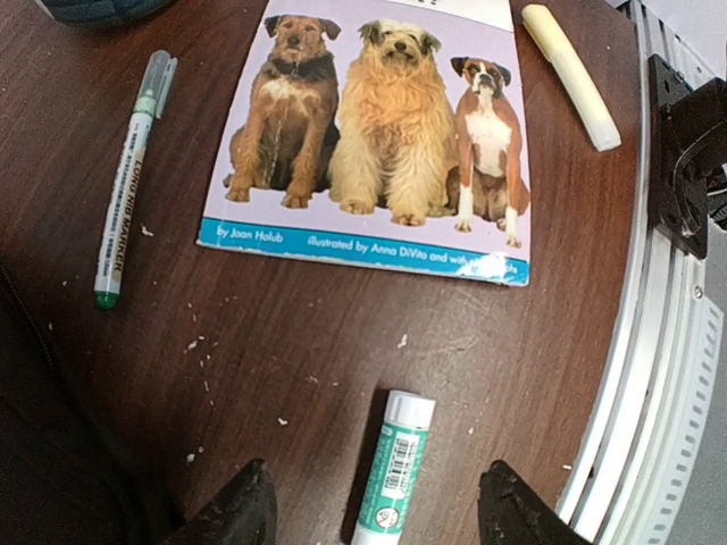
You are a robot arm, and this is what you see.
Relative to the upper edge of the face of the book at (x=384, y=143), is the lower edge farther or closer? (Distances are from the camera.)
Closer
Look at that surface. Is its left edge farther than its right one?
No
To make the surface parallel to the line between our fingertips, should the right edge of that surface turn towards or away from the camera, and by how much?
Turn it 8 degrees towards the camera
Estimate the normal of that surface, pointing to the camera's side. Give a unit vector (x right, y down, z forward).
x=0.11, y=-0.19, z=-0.98
